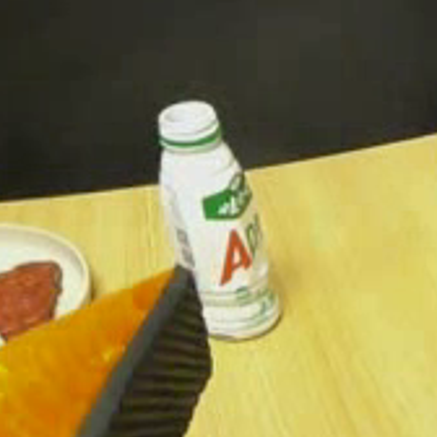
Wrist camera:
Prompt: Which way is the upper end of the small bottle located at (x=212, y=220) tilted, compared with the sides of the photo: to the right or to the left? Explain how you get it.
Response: Ends: upper (x=177, y=103); lower (x=252, y=336)
Result: to the left

